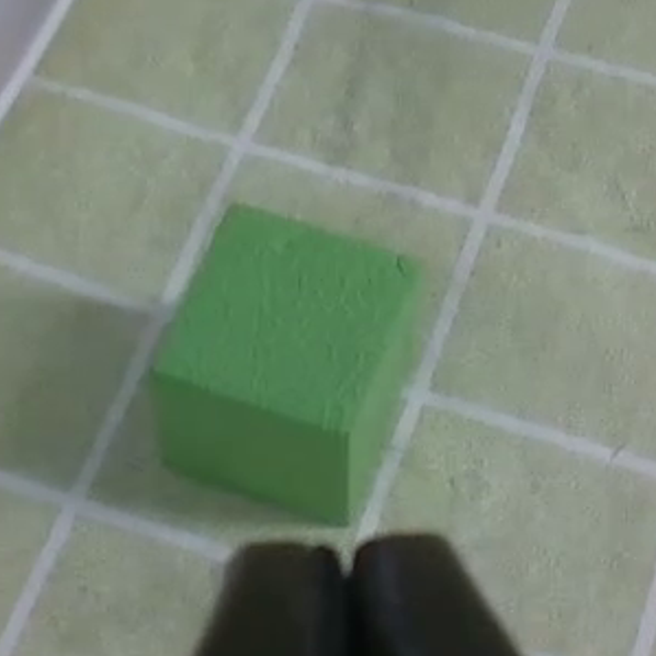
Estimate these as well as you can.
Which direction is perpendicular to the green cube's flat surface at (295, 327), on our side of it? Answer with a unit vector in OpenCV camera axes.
(0.02, -0.50, -0.87)
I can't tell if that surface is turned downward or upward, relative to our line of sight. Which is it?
Up.
